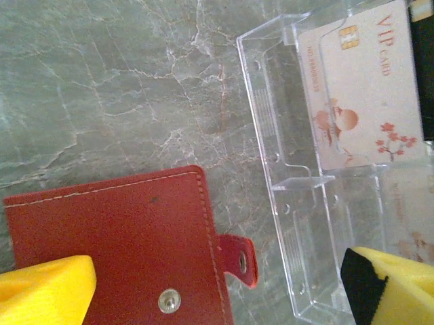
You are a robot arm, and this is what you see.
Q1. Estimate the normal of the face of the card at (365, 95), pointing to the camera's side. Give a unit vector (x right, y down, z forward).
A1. (-0.44, 0.23, -0.87)

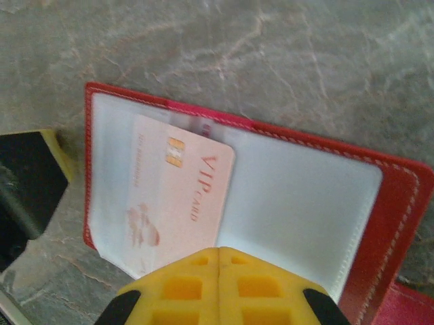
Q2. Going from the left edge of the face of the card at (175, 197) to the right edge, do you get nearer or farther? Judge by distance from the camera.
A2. nearer

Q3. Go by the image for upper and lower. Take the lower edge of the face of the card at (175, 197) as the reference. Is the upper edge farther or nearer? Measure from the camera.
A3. nearer

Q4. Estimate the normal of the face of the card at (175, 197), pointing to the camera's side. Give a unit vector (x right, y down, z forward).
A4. (-0.54, 0.15, -0.83)

